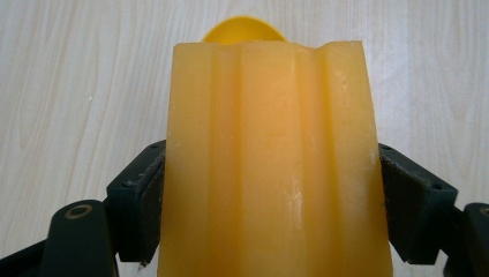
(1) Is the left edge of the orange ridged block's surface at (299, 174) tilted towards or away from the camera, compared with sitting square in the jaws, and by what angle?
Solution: 3 deg towards the camera
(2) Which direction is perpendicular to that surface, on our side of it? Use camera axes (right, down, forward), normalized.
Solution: x=0.06, y=-0.18, z=-0.98
